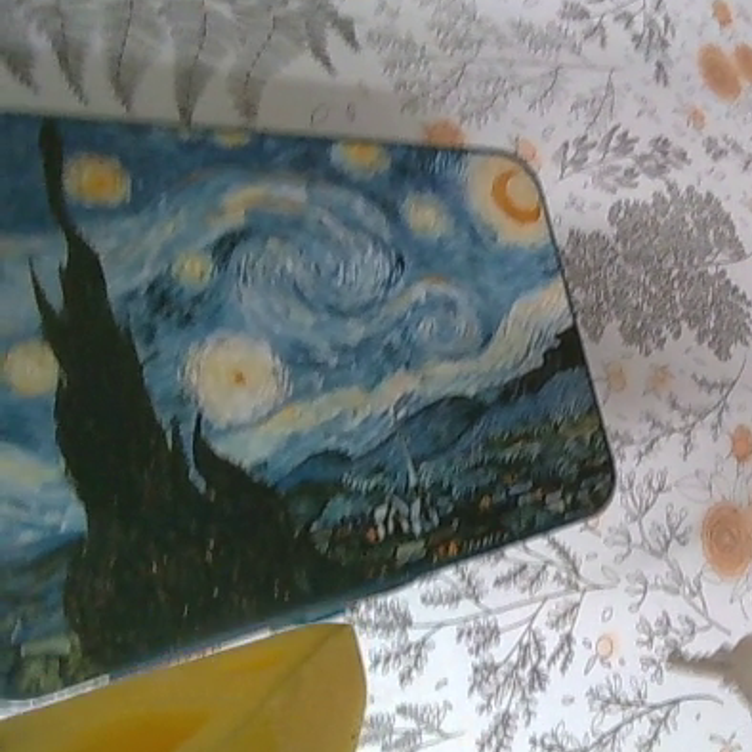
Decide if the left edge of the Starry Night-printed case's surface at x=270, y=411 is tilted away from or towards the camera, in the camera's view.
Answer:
towards
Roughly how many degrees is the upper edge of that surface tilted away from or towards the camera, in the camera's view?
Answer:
away by 12°
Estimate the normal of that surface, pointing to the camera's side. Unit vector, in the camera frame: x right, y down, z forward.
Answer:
(0.38, -0.24, -0.89)
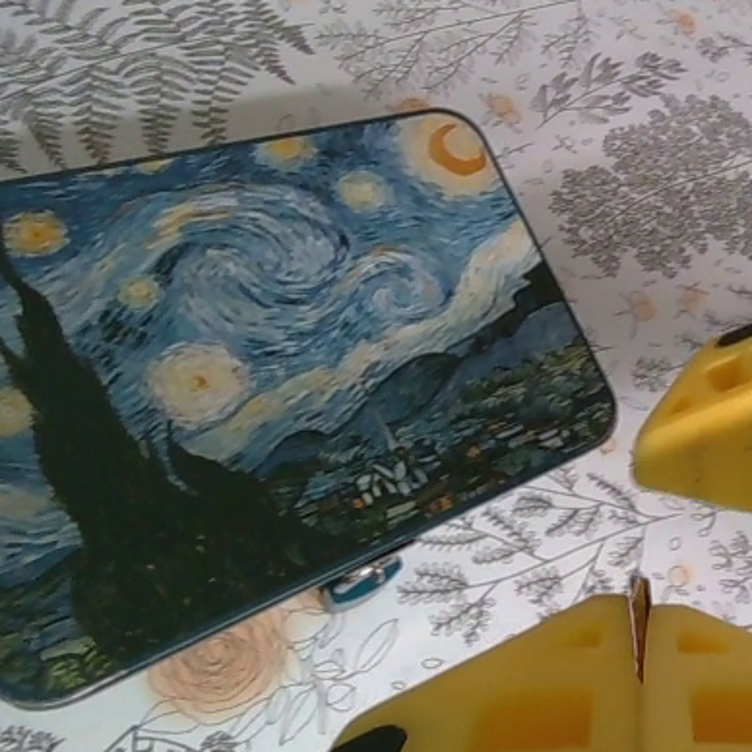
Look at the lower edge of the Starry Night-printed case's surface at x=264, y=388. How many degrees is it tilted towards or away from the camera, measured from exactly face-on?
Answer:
towards by 17°
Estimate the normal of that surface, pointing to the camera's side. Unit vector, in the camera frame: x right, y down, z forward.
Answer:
(0.15, -0.31, -0.94)
